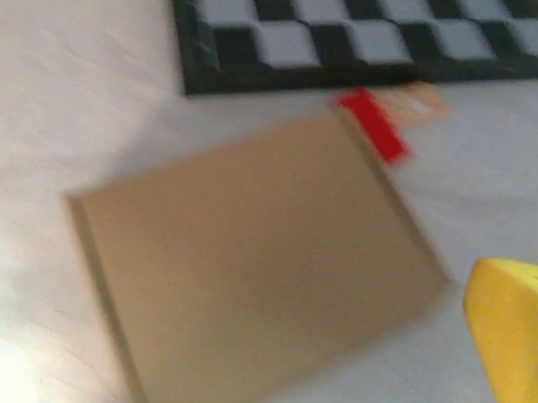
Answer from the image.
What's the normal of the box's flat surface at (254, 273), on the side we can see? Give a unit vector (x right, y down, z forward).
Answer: x=0.26, y=-0.36, z=-0.90
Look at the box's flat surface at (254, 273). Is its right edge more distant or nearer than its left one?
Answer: more distant
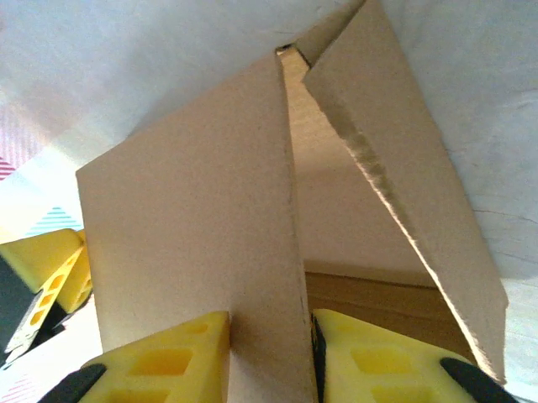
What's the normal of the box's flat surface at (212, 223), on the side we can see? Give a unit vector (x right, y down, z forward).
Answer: x=-0.74, y=0.09, z=-0.67
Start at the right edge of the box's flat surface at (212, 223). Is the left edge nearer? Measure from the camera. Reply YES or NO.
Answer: NO
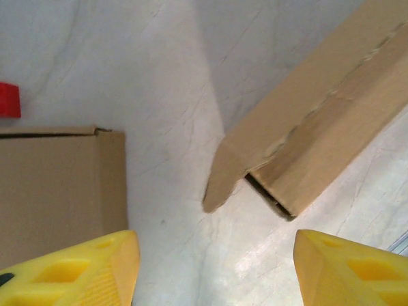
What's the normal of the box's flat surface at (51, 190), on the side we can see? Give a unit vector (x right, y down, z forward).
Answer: x=-0.02, y=0.05, z=-1.00
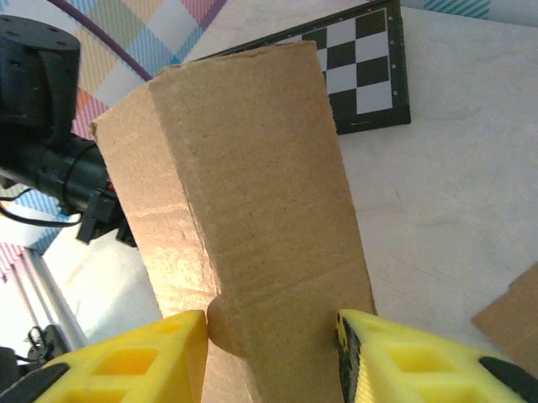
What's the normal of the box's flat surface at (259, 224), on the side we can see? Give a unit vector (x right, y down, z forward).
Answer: x=0.50, y=-0.01, z=-0.86
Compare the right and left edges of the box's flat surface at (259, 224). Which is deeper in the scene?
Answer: the right edge
